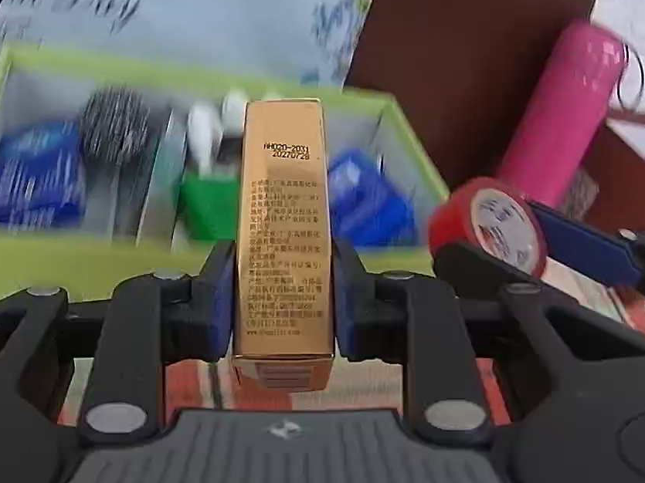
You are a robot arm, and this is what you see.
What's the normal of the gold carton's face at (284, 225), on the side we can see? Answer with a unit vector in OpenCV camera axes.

(-0.01, -0.51, -0.86)

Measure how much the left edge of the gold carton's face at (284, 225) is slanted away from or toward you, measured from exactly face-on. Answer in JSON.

{"direction": "away", "degrees": 4}

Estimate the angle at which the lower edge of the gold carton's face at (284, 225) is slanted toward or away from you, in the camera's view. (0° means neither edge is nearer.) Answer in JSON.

{"direction": "toward", "degrees": 32}

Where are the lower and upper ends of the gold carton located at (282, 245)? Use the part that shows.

(278, 390) and (286, 99)

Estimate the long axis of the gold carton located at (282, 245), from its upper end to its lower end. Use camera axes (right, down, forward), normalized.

(0.02, 0.87, -0.50)

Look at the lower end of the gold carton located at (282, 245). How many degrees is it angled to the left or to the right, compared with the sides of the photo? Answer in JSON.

{"direction": "left", "degrees": 2}

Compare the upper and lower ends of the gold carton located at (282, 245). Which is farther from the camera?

The upper end.

